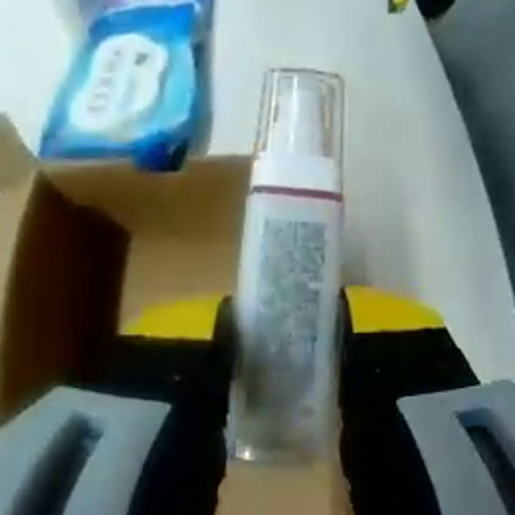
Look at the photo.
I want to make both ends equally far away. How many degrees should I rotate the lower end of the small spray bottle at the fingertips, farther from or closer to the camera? Turn it farther from the camera by 11 deg.
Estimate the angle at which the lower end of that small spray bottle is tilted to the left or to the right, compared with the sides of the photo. Left by 4 deg.
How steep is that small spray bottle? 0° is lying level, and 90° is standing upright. 9 deg.
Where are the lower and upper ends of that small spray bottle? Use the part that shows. (275, 462) and (302, 71)
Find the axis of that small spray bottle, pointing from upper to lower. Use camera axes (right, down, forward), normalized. [-0.09, 0.98, -0.17]
